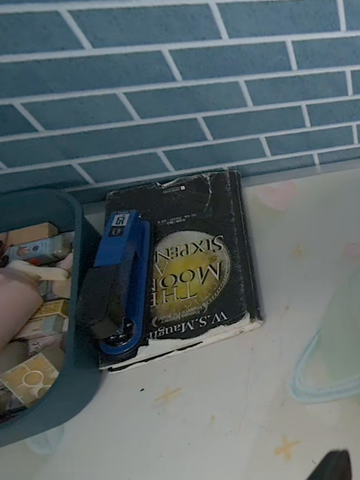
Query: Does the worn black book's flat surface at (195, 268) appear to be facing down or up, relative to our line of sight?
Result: Up.
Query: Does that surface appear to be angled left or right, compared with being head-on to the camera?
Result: Left.
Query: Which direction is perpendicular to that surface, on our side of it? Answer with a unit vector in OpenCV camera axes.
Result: x=-0.39, y=-0.53, z=-0.75
